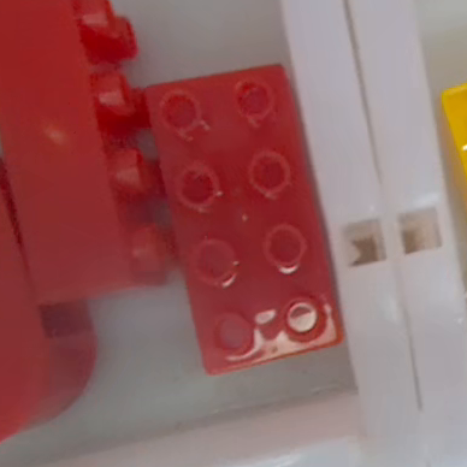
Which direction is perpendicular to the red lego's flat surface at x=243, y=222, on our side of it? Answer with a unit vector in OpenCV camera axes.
[-0.16, -0.06, -0.98]
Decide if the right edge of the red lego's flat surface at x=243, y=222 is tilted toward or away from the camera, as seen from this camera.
toward
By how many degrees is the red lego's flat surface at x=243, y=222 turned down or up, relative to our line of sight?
up by 4 deg
